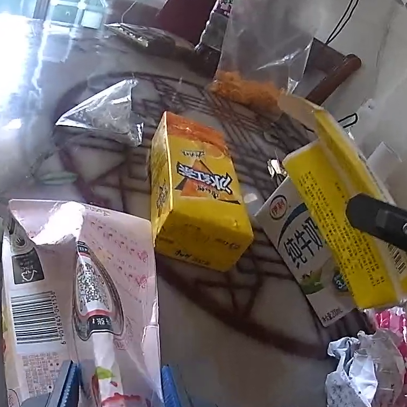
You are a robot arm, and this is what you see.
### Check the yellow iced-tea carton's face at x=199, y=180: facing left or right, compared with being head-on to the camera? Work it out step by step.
Normal (right, down, forward): (0.45, -0.71, -0.54)
Result: right

